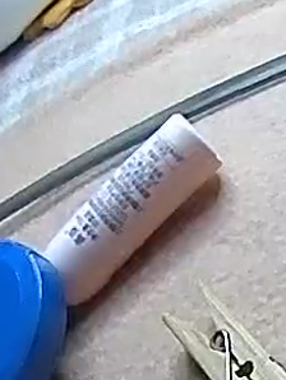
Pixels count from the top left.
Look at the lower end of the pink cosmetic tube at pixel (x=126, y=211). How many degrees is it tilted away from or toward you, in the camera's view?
3° away

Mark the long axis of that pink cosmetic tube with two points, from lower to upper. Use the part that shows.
(x=53, y=291) and (x=204, y=135)

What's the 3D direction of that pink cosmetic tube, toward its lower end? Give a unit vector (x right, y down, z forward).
[-0.72, 0.70, 0.02]

